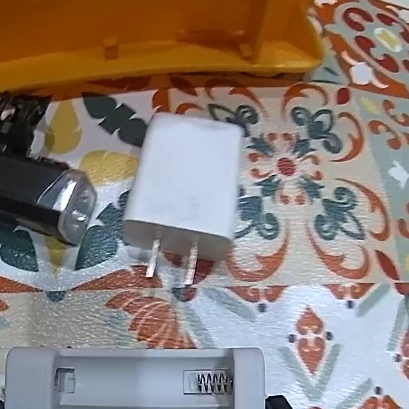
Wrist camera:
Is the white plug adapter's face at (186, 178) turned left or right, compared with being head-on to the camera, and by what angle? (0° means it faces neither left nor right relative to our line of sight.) 5° right
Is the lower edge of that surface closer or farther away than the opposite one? closer
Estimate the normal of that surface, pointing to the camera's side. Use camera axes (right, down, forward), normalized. (0.12, -0.47, -0.88)
